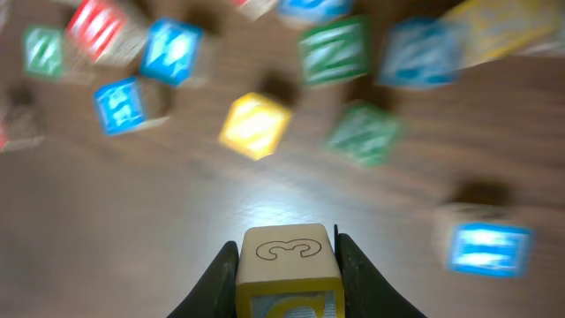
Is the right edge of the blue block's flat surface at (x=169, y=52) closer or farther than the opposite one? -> closer
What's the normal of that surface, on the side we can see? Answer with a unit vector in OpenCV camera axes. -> (-0.21, 0.20, -0.96)
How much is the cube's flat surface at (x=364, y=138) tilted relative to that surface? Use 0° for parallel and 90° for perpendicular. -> 3 degrees
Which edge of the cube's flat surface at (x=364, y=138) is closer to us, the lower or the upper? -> upper
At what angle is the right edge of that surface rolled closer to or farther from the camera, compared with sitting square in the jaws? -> closer by 13 degrees
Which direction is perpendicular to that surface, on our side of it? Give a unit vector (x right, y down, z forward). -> (-0.22, 0.25, -0.94)
